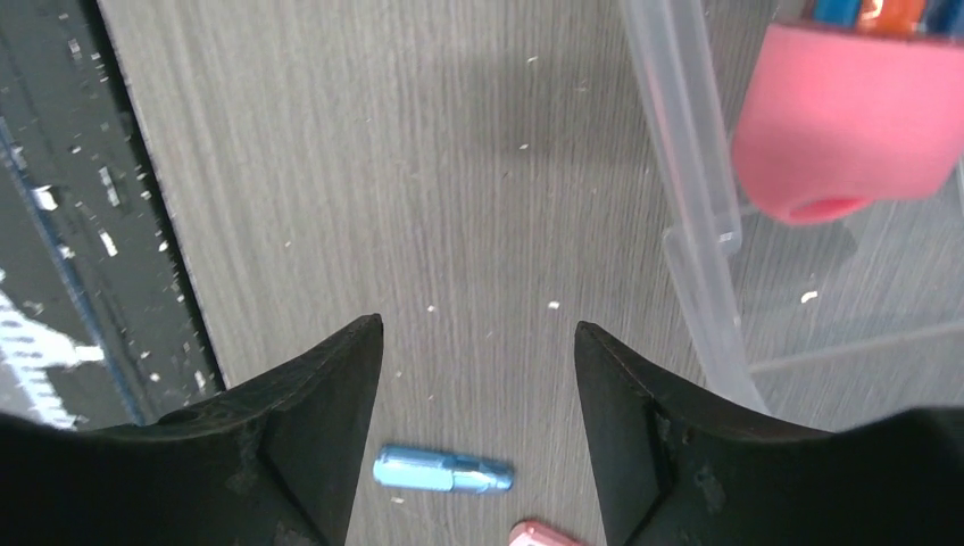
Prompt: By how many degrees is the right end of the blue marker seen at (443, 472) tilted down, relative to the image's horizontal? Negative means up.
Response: 6

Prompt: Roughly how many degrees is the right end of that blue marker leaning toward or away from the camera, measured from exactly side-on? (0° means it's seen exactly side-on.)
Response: 0 degrees

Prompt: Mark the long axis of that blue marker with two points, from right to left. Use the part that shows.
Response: (513, 480) and (373, 465)

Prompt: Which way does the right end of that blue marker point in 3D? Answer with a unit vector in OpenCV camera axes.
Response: (0.99, 0.12, 0.02)

